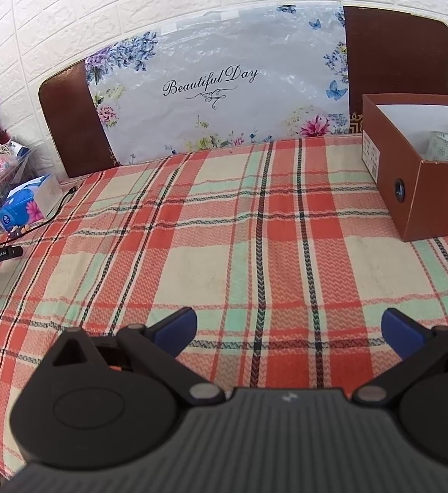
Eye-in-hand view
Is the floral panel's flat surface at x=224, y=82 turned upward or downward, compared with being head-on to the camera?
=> down
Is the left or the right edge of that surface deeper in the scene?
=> left
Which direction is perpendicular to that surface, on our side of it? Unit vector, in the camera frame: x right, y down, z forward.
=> x=-0.13, y=0.68, z=-0.72
